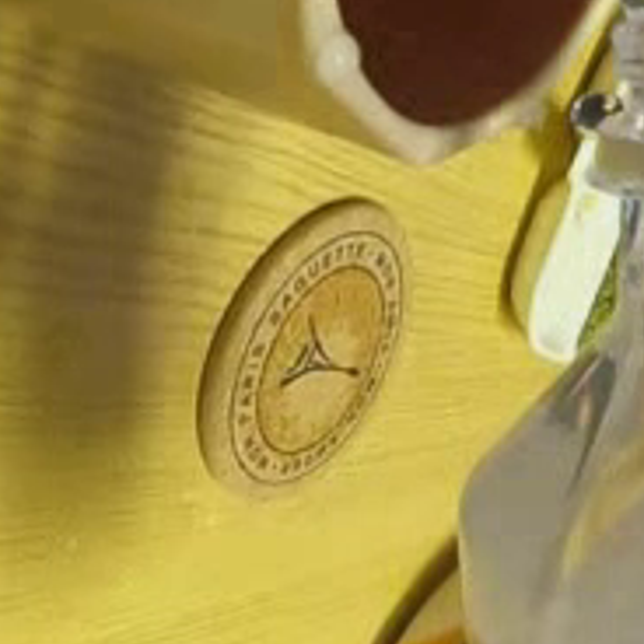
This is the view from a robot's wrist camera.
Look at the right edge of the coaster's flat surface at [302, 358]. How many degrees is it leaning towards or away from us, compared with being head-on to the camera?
57 deg away
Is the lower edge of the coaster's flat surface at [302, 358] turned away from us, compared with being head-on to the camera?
Yes
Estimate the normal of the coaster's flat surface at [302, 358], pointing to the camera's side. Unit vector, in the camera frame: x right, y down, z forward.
x=0.81, y=0.24, z=-0.53
